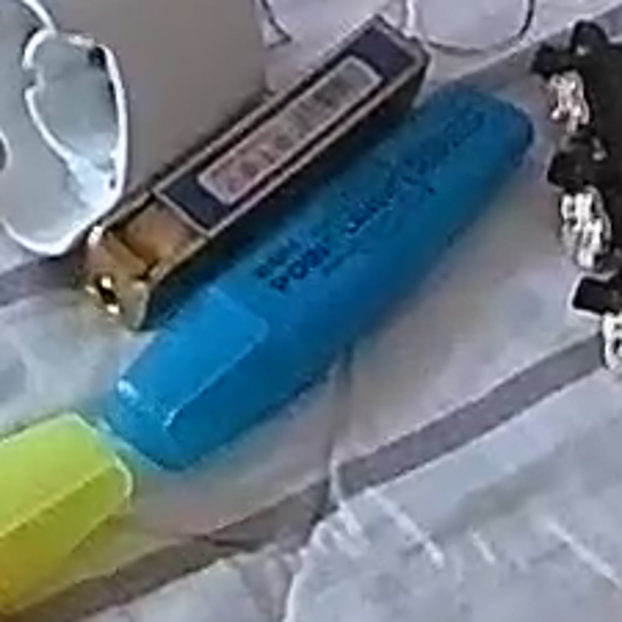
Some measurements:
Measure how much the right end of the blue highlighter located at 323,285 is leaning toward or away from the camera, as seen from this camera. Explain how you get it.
Ends: right 518,102; left 119,457
Axis, left to right (right, down, forward): [0.63, -0.60, 0.50]
Result: 32 deg away from the camera
